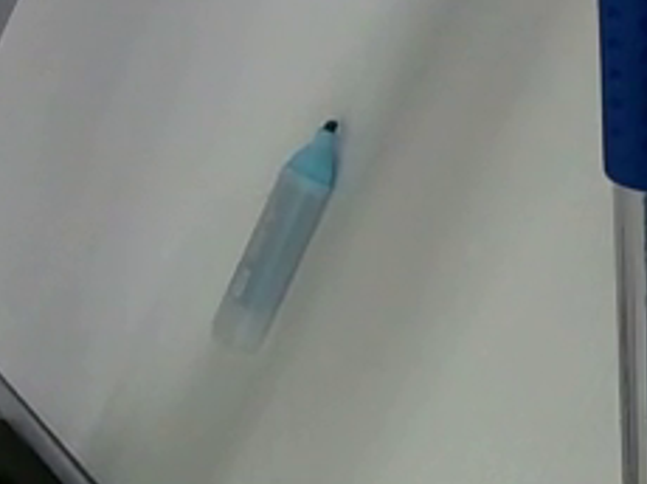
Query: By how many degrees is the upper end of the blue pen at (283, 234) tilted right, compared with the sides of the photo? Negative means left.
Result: 25
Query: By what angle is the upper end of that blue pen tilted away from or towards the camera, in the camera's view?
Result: 8 degrees towards
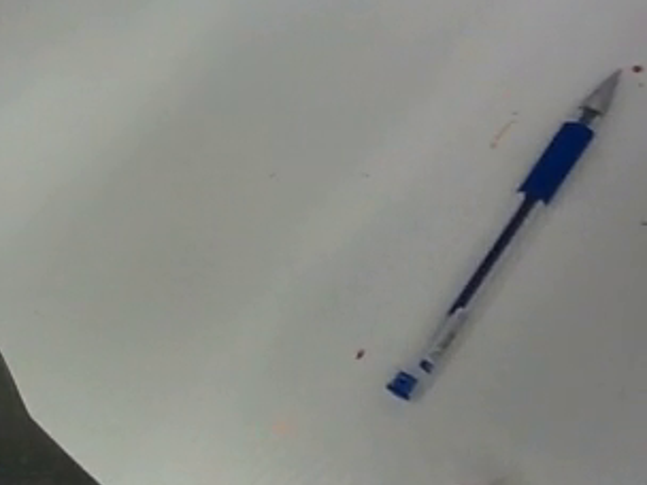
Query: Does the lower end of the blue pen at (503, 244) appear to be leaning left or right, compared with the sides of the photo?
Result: left
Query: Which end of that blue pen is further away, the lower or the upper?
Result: upper
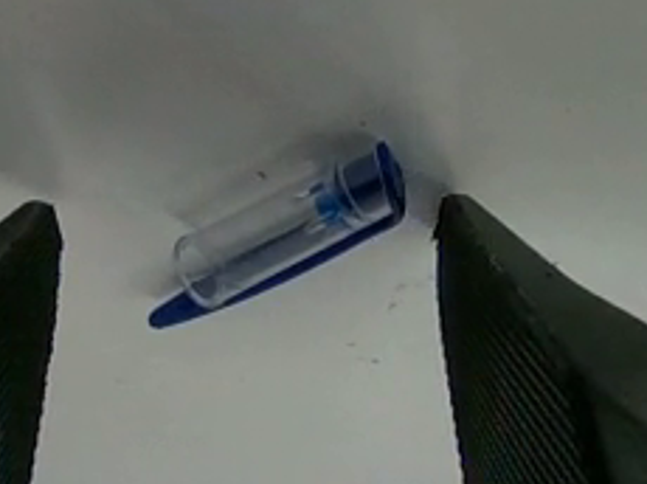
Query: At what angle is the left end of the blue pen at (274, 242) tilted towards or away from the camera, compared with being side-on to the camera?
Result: 34 degrees away
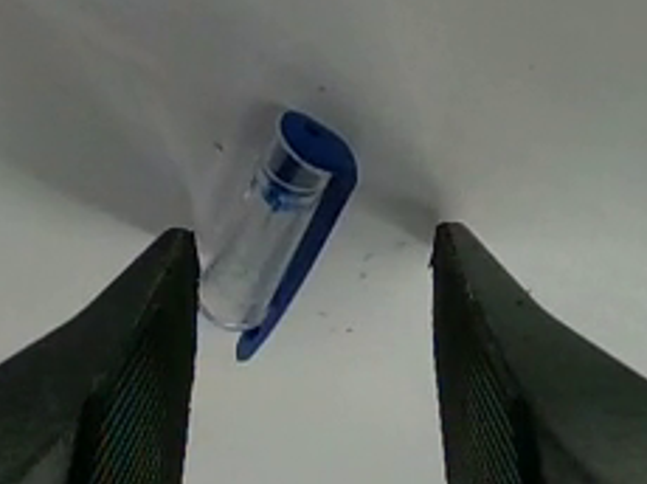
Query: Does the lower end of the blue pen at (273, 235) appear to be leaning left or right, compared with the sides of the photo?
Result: left
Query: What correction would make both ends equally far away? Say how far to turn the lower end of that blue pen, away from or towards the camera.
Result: turn it 52 degrees towards the camera
